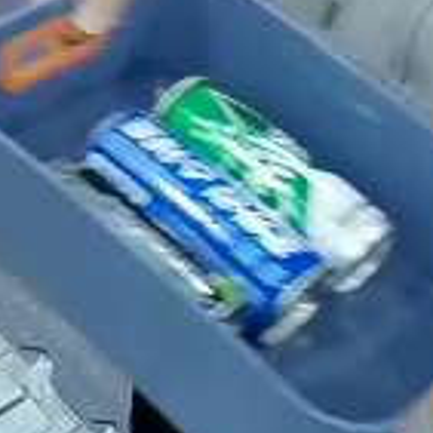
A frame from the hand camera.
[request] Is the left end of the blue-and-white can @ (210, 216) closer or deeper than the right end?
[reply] deeper
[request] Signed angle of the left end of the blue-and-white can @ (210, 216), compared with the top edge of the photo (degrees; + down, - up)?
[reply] -40
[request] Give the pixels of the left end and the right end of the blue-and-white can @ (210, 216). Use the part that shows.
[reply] (98, 127) and (318, 310)
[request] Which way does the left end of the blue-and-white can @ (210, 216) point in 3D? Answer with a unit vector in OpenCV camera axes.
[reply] [-0.72, -0.61, 0.35]
